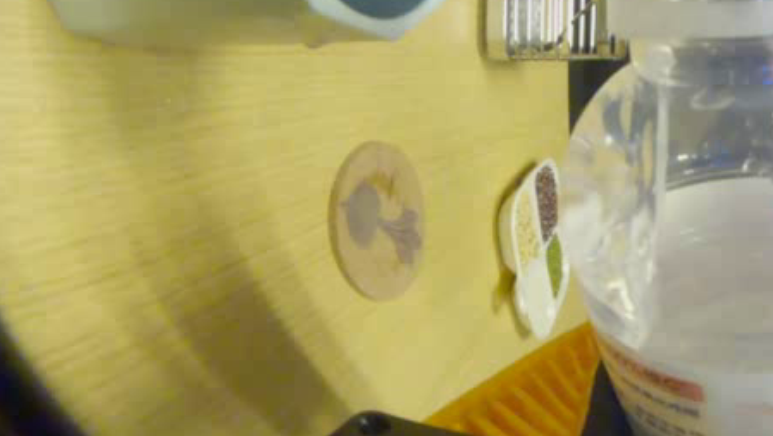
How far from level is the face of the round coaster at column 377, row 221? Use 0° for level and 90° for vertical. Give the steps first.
Normal (right, down, forward): [0.83, 0.04, -0.56]
Up: [0.82, 0.03, -0.58]
Result: 1°
